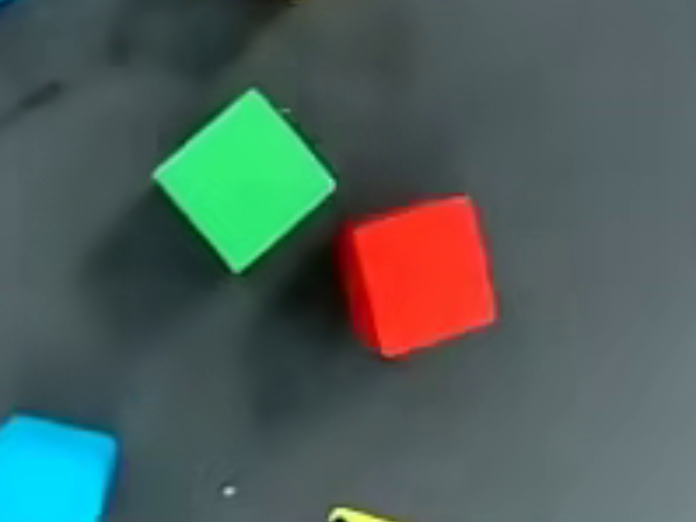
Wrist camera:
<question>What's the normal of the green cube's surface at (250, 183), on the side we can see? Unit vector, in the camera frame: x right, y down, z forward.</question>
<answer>x=0.21, y=0.05, z=-0.98</answer>
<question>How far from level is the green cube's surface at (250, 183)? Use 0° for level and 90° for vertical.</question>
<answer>1 deg.</answer>
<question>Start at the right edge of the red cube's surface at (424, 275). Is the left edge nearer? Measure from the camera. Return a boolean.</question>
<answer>True</answer>
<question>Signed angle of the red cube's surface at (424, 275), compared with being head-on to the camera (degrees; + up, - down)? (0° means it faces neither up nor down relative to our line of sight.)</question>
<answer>-4</answer>
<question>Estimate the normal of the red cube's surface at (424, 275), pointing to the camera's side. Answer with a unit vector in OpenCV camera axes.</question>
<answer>x=0.21, y=0.04, z=-0.98</answer>
